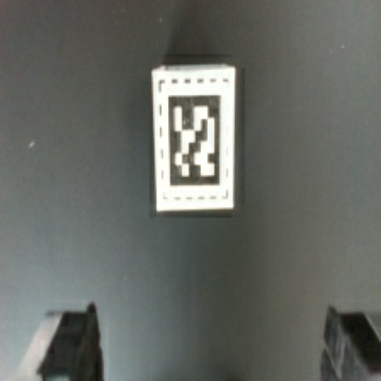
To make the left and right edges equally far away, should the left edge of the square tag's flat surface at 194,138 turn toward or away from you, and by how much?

0°

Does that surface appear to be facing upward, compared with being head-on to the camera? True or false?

False

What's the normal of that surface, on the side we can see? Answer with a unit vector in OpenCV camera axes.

[-0.02, 0.27, -0.96]

